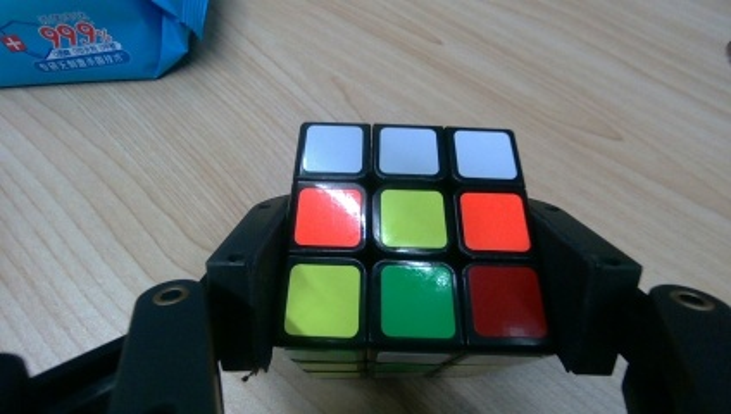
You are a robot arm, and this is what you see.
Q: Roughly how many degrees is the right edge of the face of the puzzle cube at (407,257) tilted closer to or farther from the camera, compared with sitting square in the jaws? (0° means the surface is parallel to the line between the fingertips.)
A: 0 deg
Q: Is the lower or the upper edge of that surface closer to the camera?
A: Lower
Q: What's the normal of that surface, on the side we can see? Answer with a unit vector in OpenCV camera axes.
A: [0.00, -0.50, -0.87]
